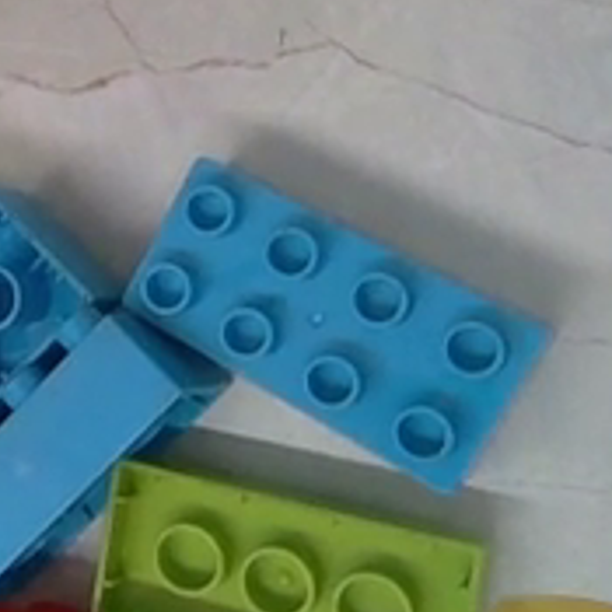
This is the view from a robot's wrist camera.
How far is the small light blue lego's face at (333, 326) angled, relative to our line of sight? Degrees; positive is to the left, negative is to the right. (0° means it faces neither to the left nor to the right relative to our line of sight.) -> 12
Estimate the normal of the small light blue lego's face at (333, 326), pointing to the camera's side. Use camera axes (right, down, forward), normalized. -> (-0.22, 0.00, -0.98)
